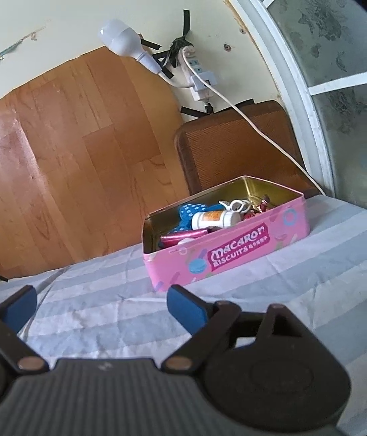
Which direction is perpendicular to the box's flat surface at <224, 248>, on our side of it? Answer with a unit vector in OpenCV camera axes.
x=0.14, y=0.23, z=-0.96
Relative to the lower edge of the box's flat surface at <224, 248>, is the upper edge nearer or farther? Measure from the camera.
Nearer.
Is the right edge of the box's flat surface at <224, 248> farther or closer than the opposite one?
Farther.
